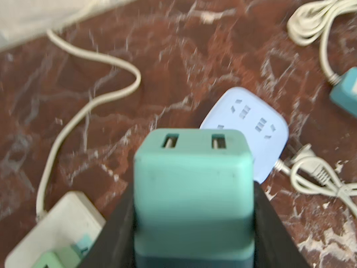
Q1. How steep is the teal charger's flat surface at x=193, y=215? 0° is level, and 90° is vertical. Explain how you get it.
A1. Normal (right, down, forward): (-0.12, 0.32, -0.94)
Up: (-0.05, -0.24, -0.97)
Result: 33°.

